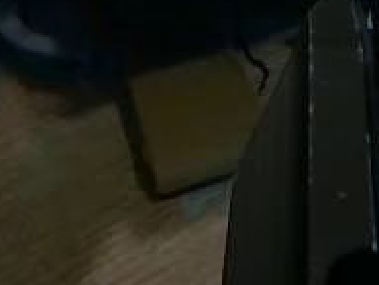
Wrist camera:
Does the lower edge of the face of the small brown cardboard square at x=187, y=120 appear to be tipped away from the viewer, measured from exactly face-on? no
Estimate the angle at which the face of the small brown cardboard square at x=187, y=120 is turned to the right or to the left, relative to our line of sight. right by 2°
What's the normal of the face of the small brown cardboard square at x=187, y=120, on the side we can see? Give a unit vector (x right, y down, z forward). [0.03, -0.65, -0.76]
